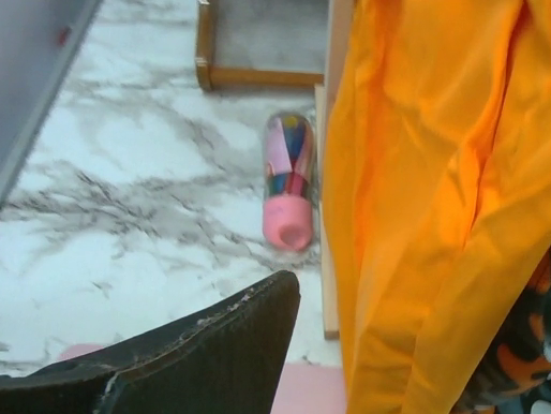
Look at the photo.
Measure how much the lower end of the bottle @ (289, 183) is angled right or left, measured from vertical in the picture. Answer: 0°.
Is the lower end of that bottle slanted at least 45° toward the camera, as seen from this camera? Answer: Nope.
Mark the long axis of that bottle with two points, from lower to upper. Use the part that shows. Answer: (289, 252) and (288, 111)
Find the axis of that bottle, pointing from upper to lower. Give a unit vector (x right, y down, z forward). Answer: [-0.01, 0.89, -0.45]
